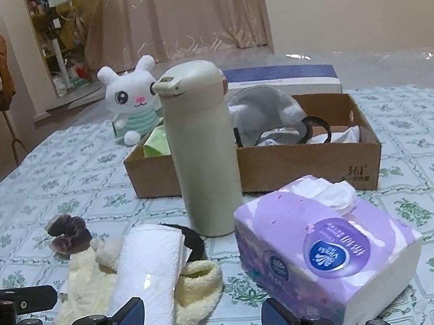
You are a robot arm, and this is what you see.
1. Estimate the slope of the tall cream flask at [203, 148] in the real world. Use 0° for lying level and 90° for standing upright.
86 degrees
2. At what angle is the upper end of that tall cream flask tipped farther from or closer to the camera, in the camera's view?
25 degrees closer
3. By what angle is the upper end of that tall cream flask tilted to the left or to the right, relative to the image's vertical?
9 degrees left
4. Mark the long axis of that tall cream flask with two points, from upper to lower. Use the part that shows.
[189, 61] and [216, 236]
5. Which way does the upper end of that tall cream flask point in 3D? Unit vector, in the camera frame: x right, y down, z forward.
(-0.12, -0.89, -0.44)
